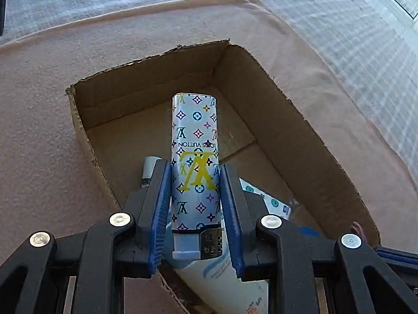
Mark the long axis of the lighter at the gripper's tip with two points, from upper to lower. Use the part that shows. 194,92 and 197,260
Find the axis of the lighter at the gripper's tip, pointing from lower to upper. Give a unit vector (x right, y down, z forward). (-0.03, -0.98, 0.21)
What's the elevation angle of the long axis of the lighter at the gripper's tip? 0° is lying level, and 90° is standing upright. 12°
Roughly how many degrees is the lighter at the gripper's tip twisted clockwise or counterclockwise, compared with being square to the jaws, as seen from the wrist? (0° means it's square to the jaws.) CCW by 1°
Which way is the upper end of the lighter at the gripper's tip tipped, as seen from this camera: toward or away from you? away
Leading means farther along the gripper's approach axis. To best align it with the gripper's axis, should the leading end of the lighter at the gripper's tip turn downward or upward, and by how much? turn it down by 50°
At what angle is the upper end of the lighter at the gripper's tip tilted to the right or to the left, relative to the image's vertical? left by 1°
